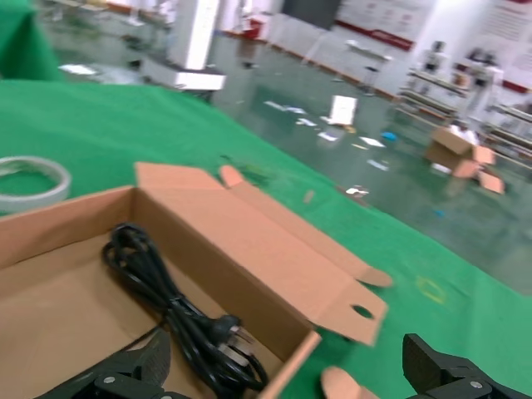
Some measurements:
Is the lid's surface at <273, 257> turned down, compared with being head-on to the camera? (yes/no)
no

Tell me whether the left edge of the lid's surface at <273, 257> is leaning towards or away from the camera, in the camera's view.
towards the camera

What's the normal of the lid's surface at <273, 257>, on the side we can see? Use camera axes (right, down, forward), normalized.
x=0.47, y=-0.85, z=-0.23

